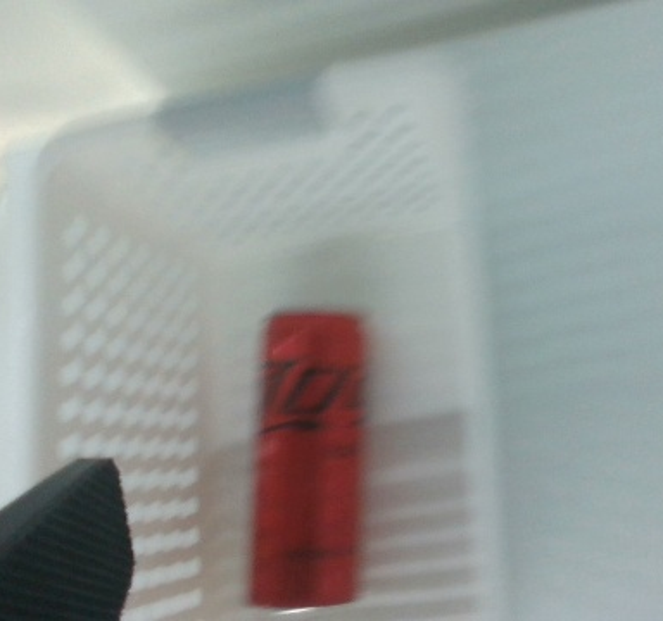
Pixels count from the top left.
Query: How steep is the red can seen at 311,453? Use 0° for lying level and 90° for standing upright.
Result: 5 degrees
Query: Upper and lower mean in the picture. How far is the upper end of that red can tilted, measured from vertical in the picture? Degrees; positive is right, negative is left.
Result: 2
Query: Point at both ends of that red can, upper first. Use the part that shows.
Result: 315,309 and 307,607
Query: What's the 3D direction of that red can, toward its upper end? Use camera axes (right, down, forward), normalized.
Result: (0.02, -0.96, 0.26)
